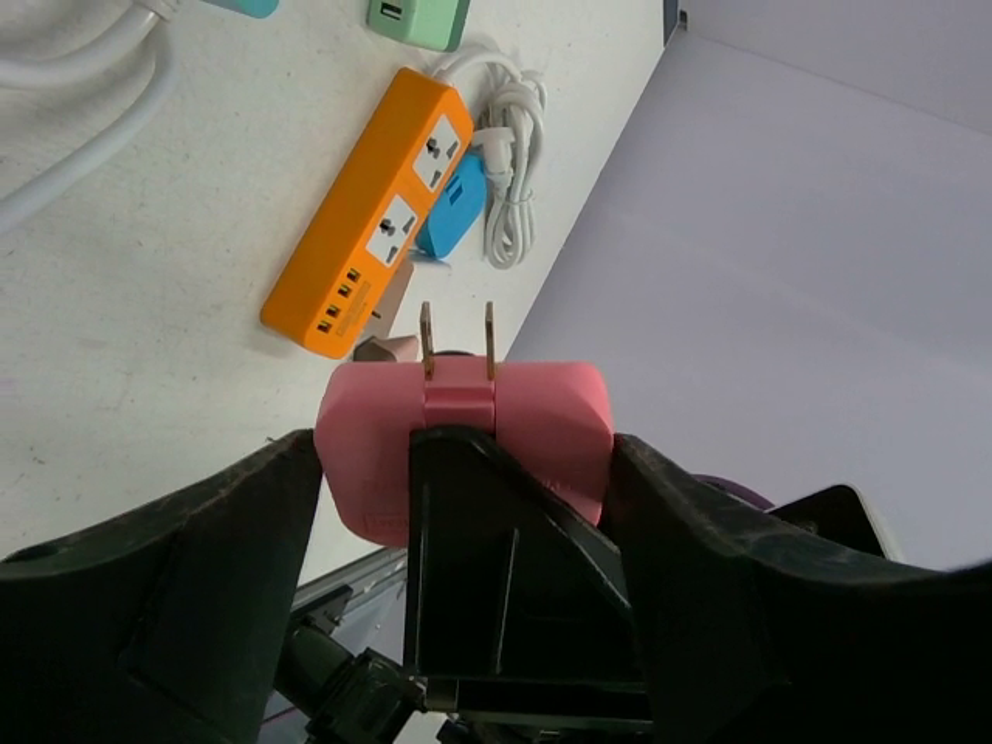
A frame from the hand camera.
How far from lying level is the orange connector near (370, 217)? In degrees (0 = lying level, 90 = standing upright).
0°
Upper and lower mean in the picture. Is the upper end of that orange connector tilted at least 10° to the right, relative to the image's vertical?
yep
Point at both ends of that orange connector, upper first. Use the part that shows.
(445, 83) and (299, 344)
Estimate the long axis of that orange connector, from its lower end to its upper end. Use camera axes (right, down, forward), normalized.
(0.49, -0.87, 0.00)
